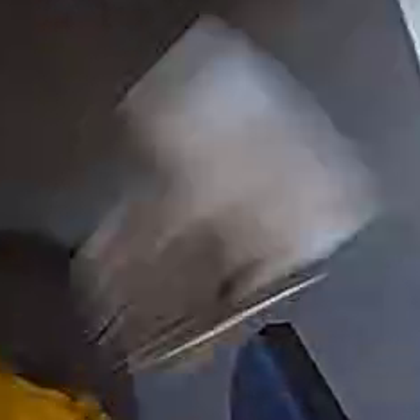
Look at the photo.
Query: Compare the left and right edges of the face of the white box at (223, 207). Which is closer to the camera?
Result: the left edge
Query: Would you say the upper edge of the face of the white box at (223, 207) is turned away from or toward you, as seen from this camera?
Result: away from me
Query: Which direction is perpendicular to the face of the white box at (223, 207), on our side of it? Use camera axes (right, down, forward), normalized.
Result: x=0.33, y=-0.30, z=-0.89
